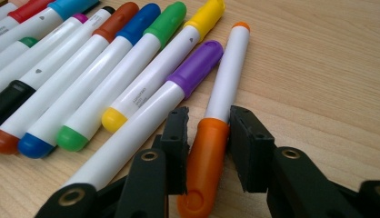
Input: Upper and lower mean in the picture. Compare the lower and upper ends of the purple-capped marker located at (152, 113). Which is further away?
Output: Upper.
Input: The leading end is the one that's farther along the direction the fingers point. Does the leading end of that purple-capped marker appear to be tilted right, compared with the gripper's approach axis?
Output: Yes.
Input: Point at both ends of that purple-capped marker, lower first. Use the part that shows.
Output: (76, 195) and (219, 43)
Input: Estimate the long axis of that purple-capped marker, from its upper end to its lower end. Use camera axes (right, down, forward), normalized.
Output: [-0.60, 0.71, -0.38]
